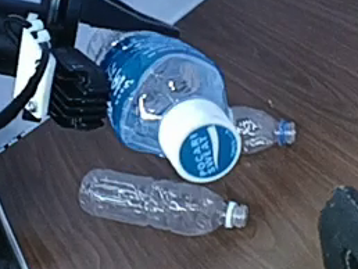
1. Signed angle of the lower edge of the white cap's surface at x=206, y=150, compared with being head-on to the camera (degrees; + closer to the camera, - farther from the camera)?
-18
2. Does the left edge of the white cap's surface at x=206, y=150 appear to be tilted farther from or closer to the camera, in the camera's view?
closer to the camera
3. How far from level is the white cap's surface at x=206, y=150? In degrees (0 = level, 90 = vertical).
61°
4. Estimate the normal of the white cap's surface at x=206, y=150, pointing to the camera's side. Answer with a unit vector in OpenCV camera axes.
(0.24, 0.27, -0.93)
